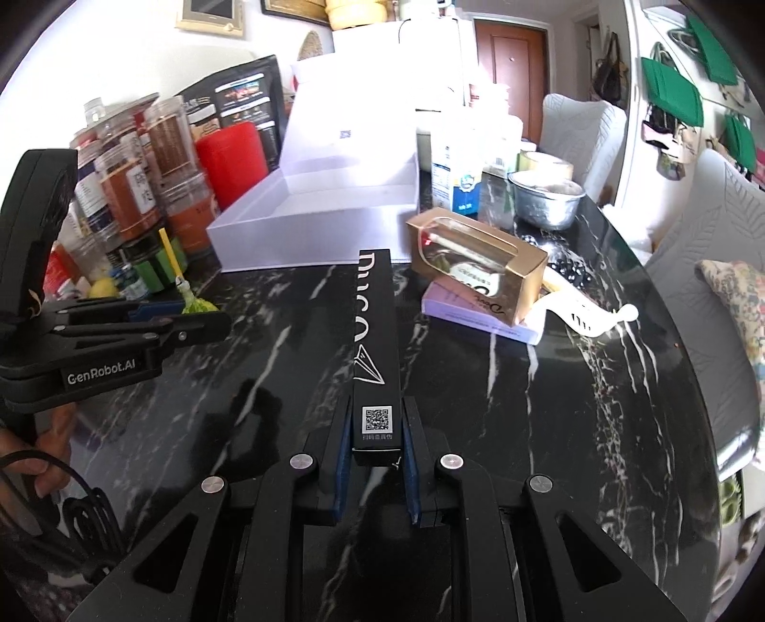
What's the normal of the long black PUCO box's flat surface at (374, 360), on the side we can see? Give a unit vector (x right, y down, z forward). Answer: (-0.06, -0.69, -0.73)
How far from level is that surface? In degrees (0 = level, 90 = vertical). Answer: 4°
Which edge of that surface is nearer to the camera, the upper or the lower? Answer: Lower
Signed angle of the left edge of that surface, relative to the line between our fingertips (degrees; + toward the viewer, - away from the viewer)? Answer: -4
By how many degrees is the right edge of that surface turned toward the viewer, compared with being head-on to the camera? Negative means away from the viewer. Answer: 5
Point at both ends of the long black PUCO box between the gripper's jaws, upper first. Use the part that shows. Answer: (374, 249) and (377, 465)
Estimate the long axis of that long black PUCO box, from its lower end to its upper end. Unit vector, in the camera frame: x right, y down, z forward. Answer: (-0.03, -0.73, 0.69)
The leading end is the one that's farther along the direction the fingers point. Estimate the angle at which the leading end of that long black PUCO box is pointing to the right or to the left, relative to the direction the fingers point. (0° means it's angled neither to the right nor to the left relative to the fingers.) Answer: 1° left
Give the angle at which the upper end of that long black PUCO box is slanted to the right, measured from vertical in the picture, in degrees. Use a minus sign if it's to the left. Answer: -1
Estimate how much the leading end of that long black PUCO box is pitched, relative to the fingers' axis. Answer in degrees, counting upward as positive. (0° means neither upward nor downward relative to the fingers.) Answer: 35
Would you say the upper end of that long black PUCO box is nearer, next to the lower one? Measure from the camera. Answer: No
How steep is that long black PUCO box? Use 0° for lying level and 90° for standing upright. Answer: 3°
